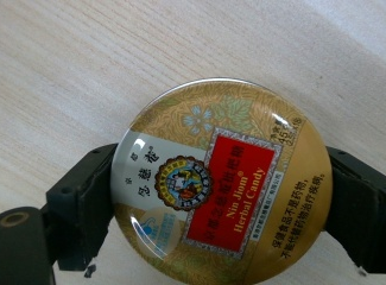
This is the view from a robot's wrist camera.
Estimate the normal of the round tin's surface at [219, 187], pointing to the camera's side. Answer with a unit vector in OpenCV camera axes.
[-0.04, 0.17, -0.98]
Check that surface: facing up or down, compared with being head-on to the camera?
Down.
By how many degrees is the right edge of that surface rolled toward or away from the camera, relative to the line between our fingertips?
3 degrees toward the camera.
